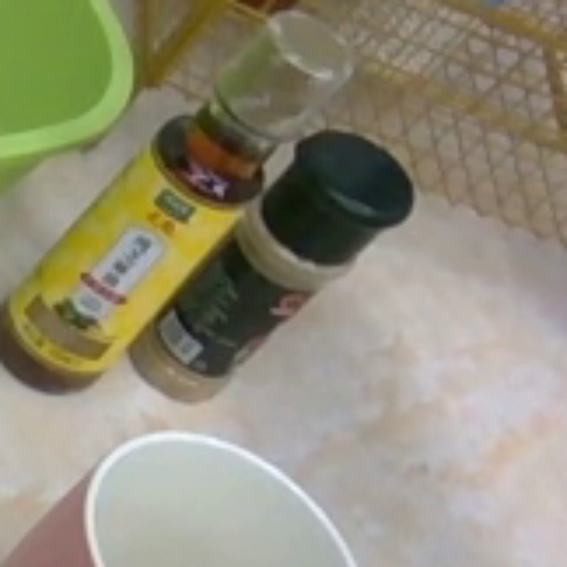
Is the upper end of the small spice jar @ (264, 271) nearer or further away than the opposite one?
nearer
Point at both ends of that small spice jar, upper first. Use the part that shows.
(382, 148) and (153, 385)
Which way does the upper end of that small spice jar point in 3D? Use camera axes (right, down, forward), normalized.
[0.57, -0.63, -0.53]
